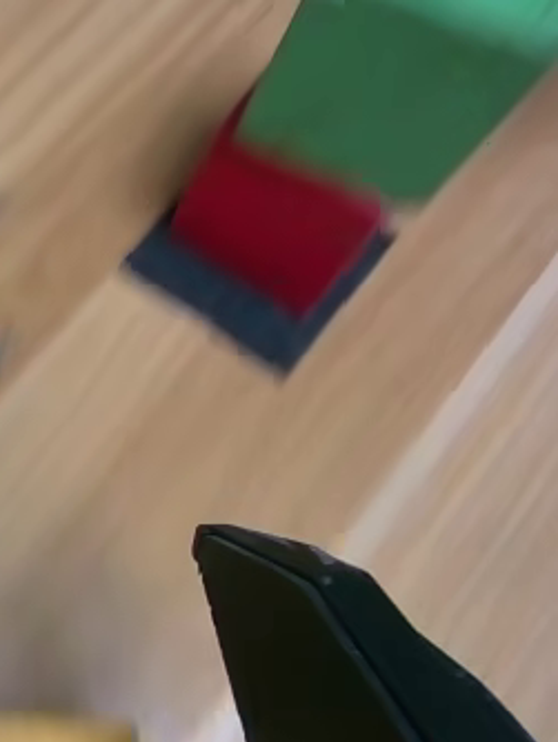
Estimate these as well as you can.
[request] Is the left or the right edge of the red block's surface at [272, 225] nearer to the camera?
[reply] right
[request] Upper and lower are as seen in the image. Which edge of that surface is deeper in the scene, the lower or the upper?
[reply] lower
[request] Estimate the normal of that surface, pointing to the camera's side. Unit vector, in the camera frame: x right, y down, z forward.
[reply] (-0.46, 0.64, -0.62)
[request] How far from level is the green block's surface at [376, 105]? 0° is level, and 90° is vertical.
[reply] 87°
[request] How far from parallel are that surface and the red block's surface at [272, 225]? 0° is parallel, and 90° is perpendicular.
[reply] 4°
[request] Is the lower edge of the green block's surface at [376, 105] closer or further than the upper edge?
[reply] further
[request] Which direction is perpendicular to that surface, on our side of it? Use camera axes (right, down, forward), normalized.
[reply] (-0.43, 0.69, -0.58)
